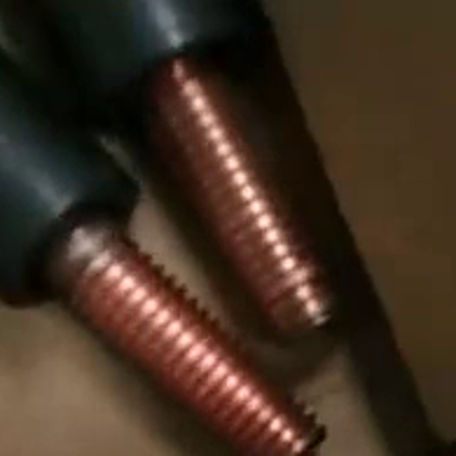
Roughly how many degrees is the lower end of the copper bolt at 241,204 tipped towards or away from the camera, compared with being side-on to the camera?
17° towards.
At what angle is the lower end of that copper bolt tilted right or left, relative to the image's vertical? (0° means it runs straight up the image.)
29° right.
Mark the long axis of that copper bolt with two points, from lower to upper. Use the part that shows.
310,331 and 164,63
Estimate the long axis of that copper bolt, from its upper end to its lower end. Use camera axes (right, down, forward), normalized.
[0.45, 0.85, -0.28]
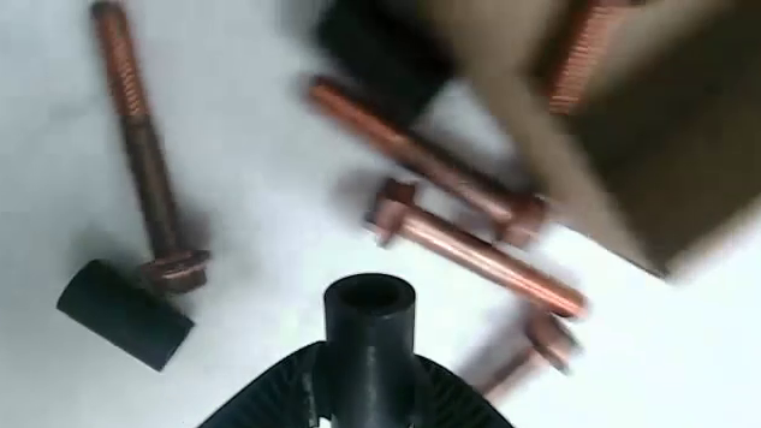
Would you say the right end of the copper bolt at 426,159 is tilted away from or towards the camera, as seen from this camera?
Away.
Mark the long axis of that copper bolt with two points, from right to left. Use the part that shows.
540,229 and 309,87
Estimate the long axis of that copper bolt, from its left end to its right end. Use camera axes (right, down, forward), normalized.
[0.86, 0.49, 0.13]
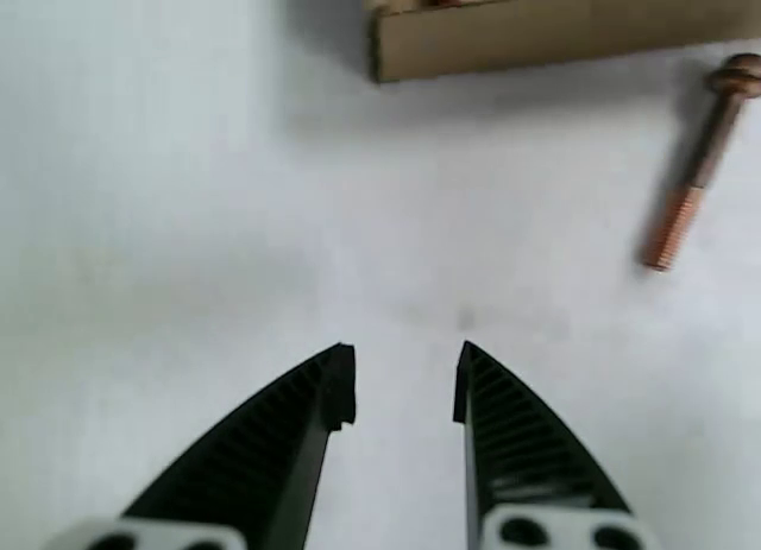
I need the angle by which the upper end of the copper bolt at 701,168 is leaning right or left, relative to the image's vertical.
24° right.
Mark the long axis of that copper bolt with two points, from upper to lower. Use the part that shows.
751,53 and 654,269
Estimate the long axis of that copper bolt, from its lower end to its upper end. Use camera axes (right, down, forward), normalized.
[0.38, -0.92, -0.07]
